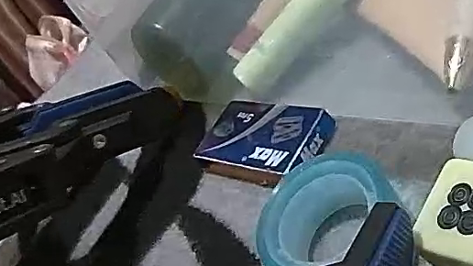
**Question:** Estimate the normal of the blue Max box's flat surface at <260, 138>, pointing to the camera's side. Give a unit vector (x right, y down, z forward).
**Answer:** x=-0.56, y=-0.62, z=-0.55

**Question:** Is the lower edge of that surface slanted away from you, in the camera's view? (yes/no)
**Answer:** No.

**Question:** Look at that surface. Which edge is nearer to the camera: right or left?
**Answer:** The right edge.

